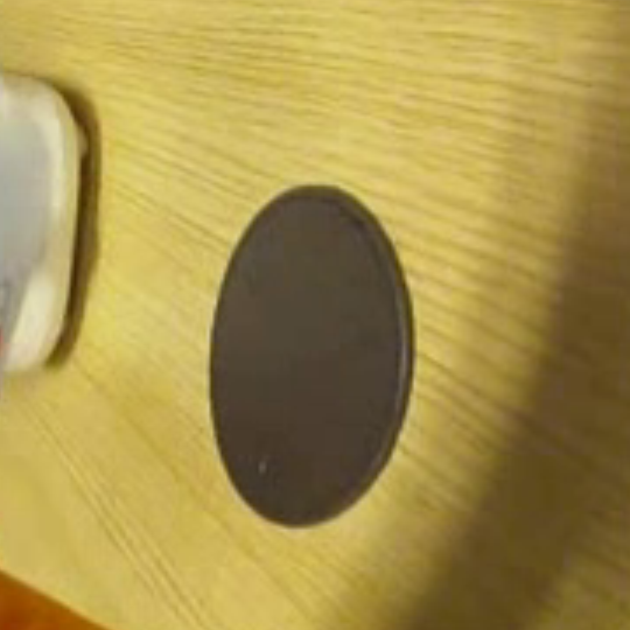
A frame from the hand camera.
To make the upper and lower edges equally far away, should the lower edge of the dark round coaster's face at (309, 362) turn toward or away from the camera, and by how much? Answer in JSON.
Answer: {"turn": "away", "degrees": 5}
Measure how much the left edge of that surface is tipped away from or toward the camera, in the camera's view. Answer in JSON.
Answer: {"direction": "away", "degrees": 54}
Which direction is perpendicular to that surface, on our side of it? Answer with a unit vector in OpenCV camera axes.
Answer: x=-0.81, y=-0.06, z=-0.58
